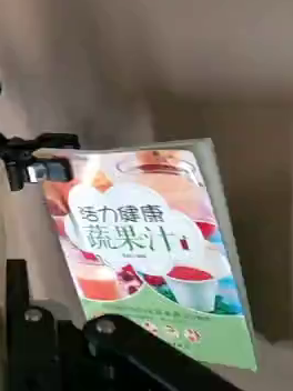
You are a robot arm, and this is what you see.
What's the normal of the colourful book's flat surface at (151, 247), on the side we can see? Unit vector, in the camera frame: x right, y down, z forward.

[-0.41, 0.48, -0.77]

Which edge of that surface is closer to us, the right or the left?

right

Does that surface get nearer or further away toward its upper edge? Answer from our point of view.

nearer

